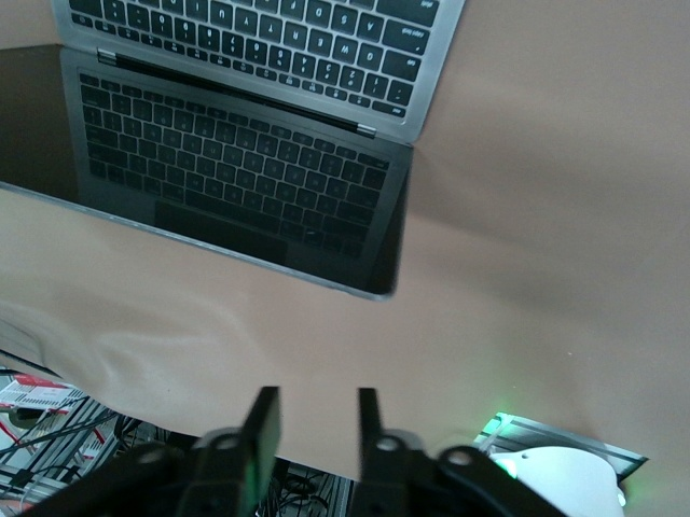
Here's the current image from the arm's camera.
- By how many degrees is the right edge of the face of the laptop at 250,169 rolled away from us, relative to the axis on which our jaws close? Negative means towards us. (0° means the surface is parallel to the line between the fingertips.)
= 13
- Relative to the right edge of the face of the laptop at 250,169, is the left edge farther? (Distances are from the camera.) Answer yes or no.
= no
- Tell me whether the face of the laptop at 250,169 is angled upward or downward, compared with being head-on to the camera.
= up
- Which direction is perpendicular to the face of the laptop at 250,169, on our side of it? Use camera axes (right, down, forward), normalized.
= [0.21, -0.76, -0.61]
